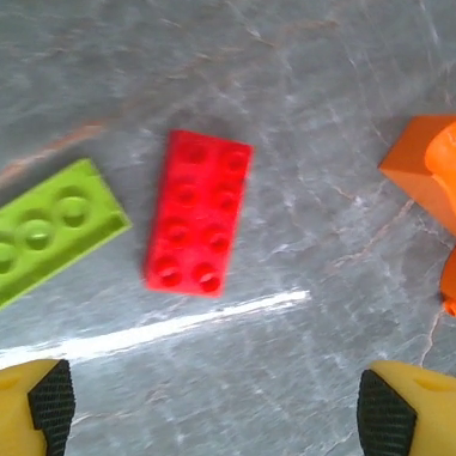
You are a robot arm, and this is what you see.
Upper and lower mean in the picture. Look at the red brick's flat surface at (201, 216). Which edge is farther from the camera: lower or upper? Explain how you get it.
Normal (right, down, forward): (0.24, 0.19, -0.95)
Result: The lower edge
